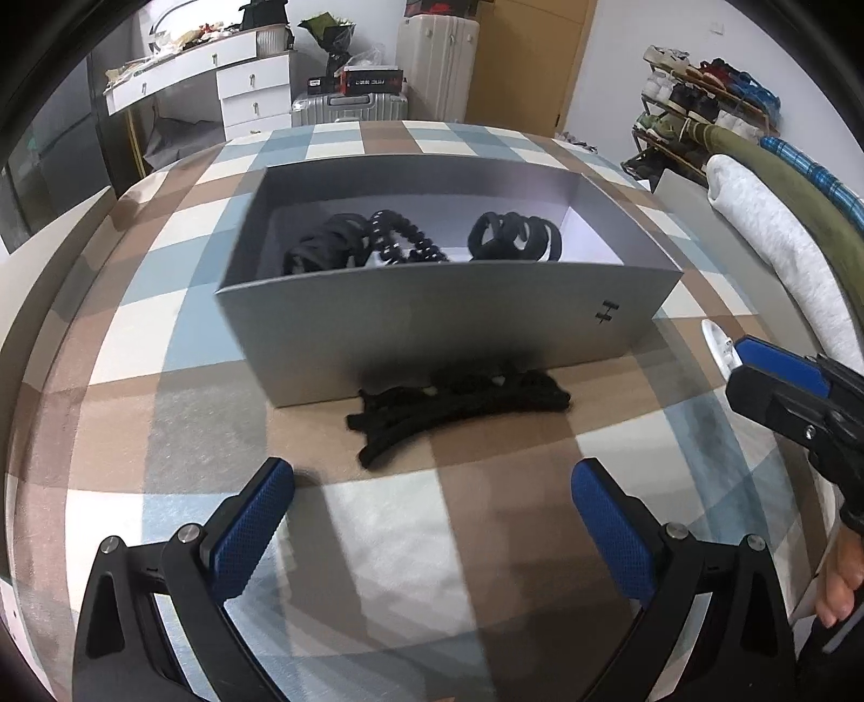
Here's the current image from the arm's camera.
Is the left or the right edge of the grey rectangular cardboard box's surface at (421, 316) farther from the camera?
Right.
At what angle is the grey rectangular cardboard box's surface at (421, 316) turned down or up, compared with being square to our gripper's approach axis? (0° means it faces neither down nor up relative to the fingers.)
Down by 41°.
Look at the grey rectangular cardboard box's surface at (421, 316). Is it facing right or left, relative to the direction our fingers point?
Right.
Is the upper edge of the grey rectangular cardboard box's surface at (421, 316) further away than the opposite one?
No.
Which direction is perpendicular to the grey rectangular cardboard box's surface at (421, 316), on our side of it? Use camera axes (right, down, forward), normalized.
x=0.23, y=0.78, z=-0.59
